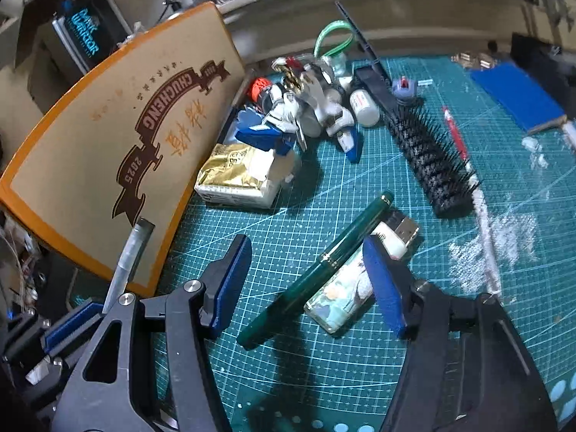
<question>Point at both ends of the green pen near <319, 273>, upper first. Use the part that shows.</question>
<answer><389, 190> and <242, 347></answer>
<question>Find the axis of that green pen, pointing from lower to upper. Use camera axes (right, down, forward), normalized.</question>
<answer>(0.69, -0.72, 0.06)</answer>
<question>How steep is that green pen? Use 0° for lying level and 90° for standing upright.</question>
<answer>5 degrees</answer>
